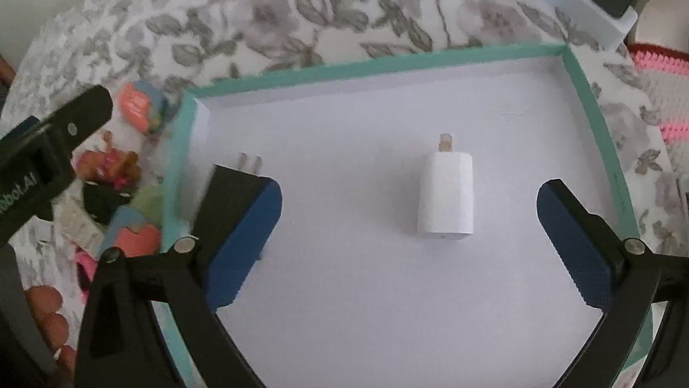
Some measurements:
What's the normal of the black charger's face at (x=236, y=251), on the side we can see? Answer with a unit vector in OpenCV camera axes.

x=0.96, y=0.02, z=-0.29

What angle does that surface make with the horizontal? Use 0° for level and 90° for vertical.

86°

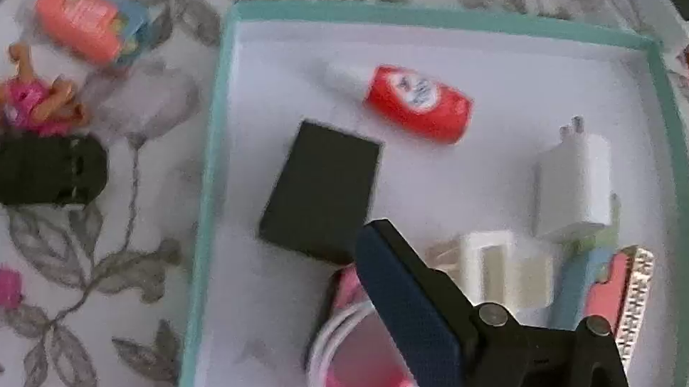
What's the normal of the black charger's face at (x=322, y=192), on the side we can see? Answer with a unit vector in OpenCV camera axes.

x=0.18, y=-0.29, z=-0.94

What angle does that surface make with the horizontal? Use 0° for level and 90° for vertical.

4°

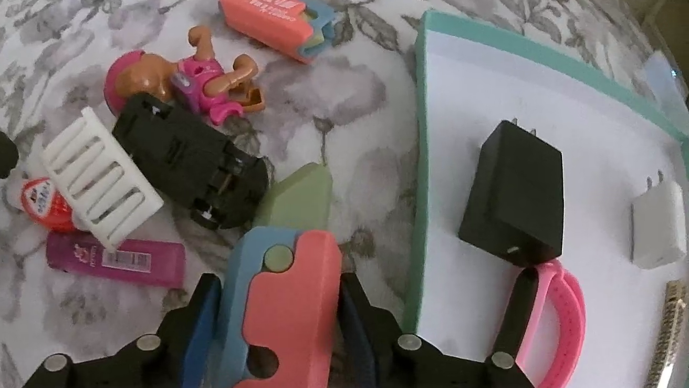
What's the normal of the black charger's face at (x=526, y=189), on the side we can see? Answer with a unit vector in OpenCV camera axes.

x=0.10, y=-0.38, z=-0.92

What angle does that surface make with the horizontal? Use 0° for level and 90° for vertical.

4°

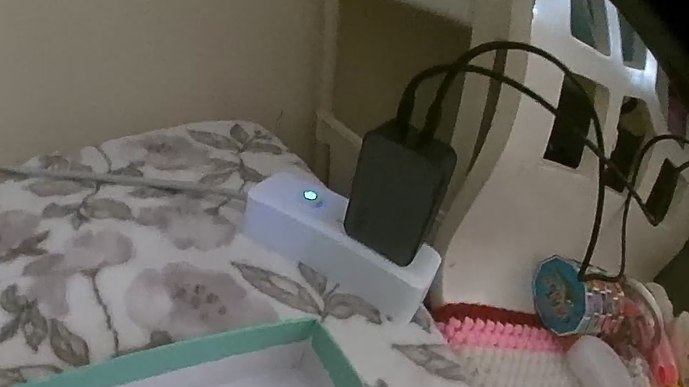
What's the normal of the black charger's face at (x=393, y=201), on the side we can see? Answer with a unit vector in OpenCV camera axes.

x=-0.39, y=0.38, z=-0.84

